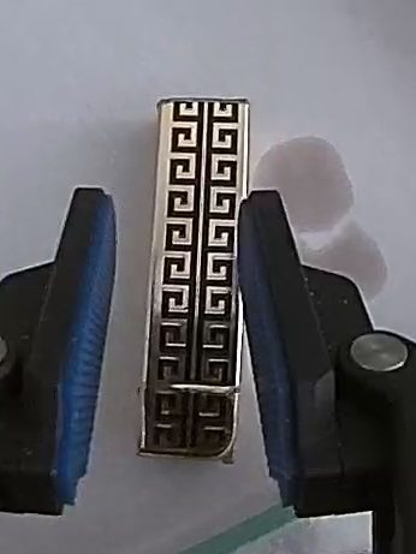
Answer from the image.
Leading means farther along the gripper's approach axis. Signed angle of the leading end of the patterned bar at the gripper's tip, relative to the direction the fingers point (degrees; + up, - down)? 50
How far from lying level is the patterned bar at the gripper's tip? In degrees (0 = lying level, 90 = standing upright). 2 degrees
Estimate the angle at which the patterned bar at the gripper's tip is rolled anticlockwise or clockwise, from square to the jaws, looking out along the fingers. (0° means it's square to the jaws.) 4 degrees clockwise
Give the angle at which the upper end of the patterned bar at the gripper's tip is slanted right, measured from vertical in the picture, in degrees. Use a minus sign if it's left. 3
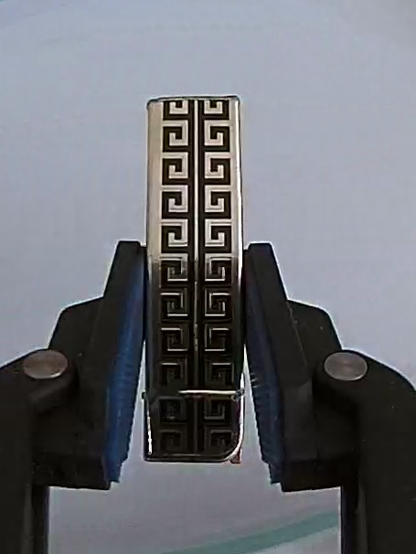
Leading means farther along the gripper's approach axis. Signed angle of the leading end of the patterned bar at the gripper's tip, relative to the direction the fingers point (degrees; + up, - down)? 55
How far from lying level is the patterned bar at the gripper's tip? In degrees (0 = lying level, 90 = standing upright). 9 degrees
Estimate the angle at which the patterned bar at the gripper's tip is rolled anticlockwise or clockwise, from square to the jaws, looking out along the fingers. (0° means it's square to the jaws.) 1 degree anticlockwise
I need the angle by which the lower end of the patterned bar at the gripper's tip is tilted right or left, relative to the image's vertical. 1 degree right
